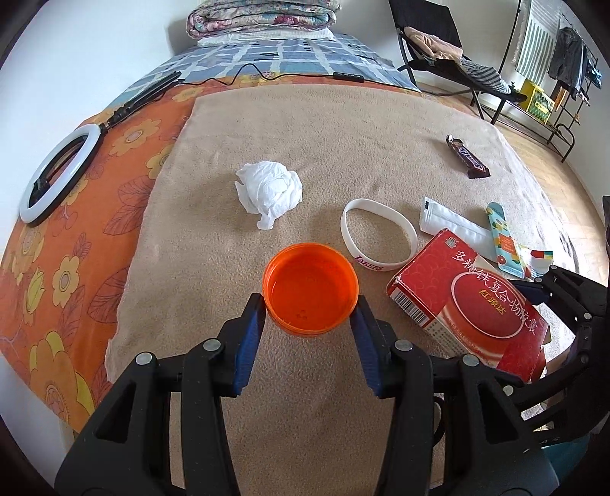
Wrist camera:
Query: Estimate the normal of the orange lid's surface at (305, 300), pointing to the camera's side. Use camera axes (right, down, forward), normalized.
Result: x=-0.04, y=-0.49, z=-0.87
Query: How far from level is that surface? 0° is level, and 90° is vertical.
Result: 5 degrees.
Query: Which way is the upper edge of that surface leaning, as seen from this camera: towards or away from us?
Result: Away.
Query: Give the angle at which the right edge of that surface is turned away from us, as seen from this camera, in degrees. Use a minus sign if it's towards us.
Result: -2
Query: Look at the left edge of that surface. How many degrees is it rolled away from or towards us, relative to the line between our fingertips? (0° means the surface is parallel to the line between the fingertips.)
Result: Away by 3 degrees.
